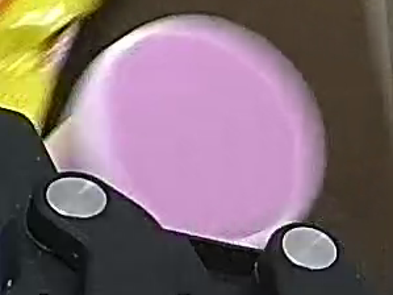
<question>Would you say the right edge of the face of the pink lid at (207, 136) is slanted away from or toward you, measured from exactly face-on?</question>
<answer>Away from me</answer>
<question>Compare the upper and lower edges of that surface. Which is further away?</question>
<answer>The upper edge</answer>
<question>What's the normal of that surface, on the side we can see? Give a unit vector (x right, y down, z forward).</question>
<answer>x=0.43, y=-0.44, z=-0.79</answer>
